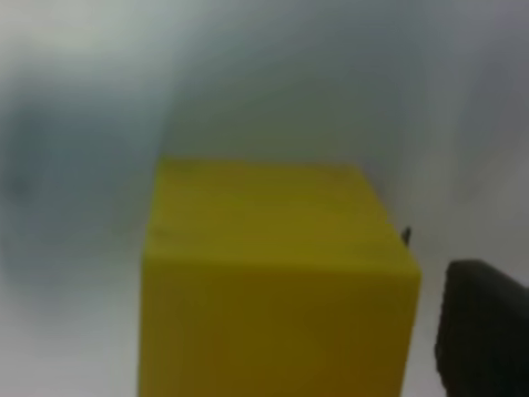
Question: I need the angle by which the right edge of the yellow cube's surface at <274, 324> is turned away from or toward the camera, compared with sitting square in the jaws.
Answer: toward the camera by 3 deg

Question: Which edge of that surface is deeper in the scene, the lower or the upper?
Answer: the lower edge

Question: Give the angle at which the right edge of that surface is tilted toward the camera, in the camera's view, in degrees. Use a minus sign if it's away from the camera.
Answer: -7

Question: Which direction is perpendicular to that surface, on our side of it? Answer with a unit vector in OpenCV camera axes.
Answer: [0.10, 0.36, -0.93]

